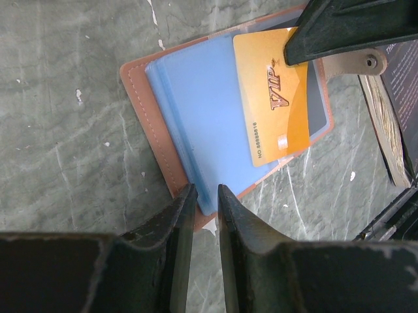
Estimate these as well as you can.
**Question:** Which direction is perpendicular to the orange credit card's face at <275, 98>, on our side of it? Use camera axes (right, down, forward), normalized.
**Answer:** x=0.51, y=0.16, z=-0.85

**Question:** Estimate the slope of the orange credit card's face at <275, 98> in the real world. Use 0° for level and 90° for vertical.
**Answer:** 4 degrees

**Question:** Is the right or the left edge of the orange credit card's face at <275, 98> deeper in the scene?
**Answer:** the right edge

